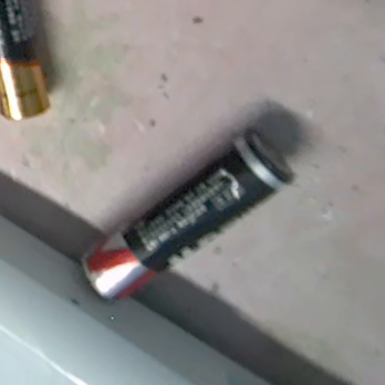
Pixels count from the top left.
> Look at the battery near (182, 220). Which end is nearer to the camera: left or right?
The right end
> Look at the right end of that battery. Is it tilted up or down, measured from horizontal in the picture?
Up
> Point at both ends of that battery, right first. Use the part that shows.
(277, 151) and (92, 285)
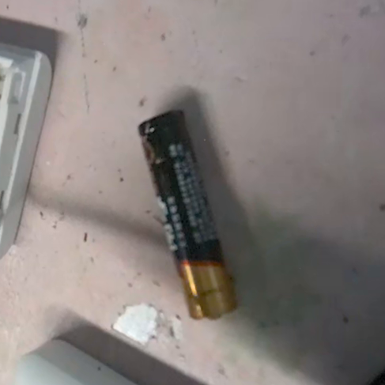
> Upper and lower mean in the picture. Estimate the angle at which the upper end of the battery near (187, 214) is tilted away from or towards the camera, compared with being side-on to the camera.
Away from the camera by 1°
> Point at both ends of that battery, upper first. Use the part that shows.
(158, 114) and (217, 317)
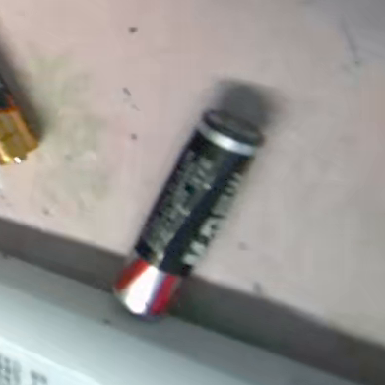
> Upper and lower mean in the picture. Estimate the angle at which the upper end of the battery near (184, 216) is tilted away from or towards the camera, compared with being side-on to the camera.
Towards the camera by 24°
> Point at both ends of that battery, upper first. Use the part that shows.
(237, 117) and (133, 314)
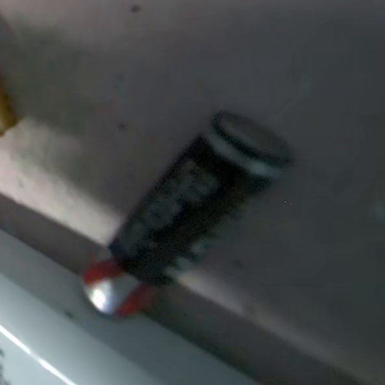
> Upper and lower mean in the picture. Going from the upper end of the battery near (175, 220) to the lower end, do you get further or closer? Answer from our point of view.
Further
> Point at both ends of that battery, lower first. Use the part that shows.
(97, 309) and (259, 124)
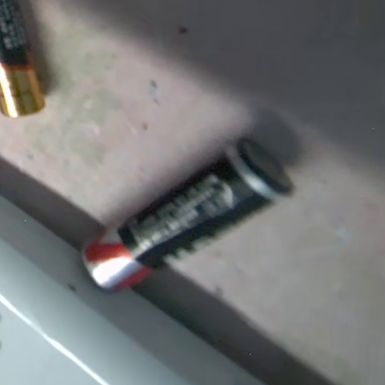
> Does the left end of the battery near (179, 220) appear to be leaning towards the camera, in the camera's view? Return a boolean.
False
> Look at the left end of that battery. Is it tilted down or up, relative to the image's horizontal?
Down
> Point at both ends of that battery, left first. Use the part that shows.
(91, 275) and (275, 159)
